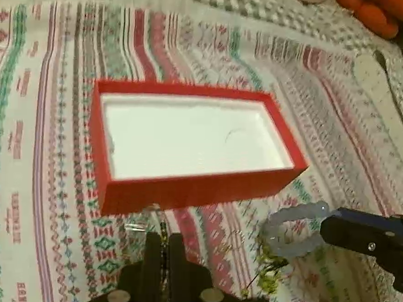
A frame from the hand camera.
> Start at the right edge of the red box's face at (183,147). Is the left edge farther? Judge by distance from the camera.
no
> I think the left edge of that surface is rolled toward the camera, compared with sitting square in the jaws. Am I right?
yes
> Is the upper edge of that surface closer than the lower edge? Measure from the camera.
no
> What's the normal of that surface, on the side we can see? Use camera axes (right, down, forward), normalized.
[0.41, -0.52, -0.75]
